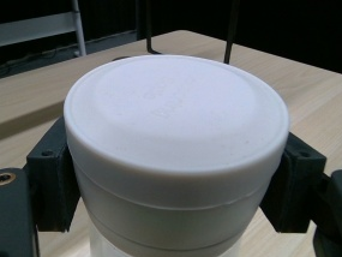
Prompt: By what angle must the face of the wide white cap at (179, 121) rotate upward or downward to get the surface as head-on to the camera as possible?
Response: turn it 50 degrees down

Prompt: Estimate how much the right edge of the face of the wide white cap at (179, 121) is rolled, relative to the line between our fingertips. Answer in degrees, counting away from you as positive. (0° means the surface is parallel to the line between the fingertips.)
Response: 1

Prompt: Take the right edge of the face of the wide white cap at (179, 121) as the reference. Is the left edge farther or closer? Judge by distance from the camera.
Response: closer

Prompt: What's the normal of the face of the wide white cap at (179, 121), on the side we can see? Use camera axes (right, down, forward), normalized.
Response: [0.09, -0.74, -0.67]

